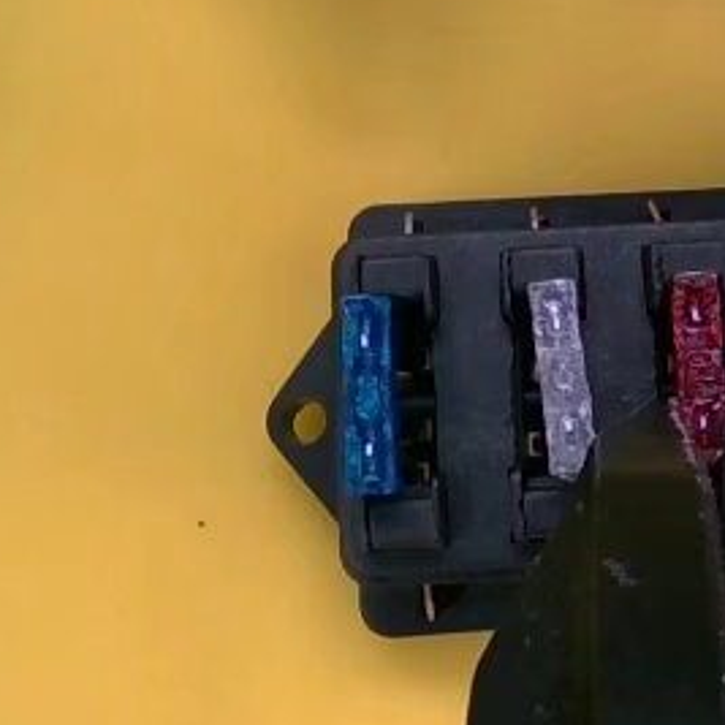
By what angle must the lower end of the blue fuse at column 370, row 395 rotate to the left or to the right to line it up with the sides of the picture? Turn it 3° left.
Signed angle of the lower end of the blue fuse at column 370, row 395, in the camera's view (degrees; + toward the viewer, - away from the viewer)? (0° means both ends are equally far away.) 6
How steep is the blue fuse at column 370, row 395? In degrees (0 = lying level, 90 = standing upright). 2°.
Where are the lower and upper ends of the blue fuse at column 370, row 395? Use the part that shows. column 376, row 496 and column 365, row 294
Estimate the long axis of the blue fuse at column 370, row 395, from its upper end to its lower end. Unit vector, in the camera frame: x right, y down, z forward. [0.05, 0.99, -0.14]
